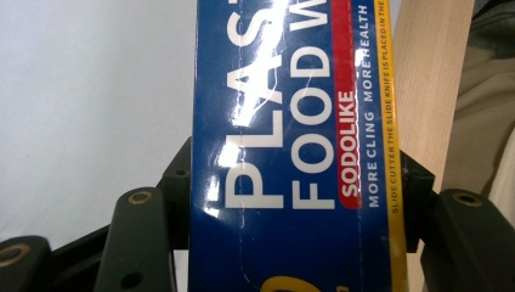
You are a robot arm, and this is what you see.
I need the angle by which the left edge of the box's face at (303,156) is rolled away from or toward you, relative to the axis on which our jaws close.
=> 4 deg away.
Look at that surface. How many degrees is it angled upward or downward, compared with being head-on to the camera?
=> 7 deg up.
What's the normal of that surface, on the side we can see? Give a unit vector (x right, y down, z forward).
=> [-0.06, -0.16, -0.99]
